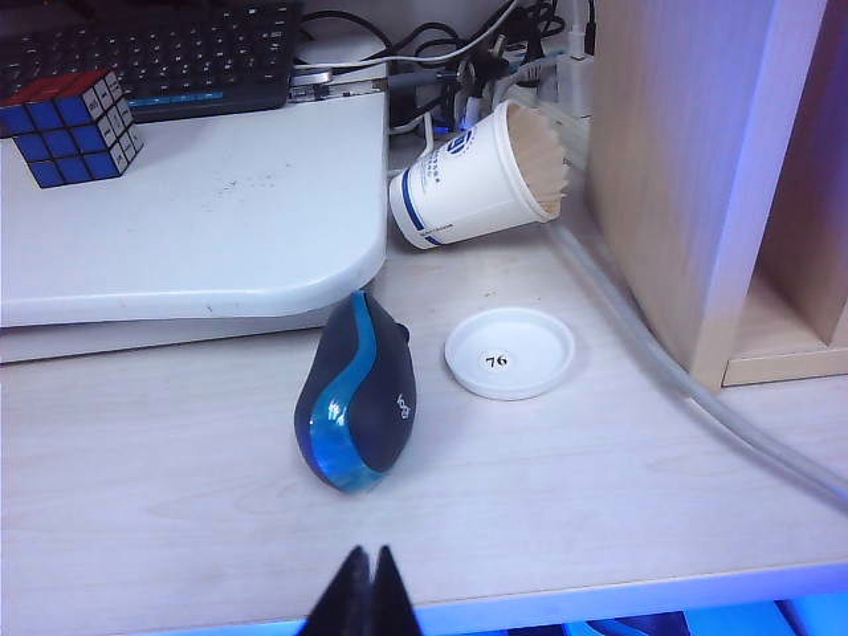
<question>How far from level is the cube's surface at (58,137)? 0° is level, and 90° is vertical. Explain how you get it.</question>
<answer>Normal (right, down, forward): (0.10, 0.64, -0.76)
Up: (-0.12, -0.77, -0.62)
Result: 88°.</answer>
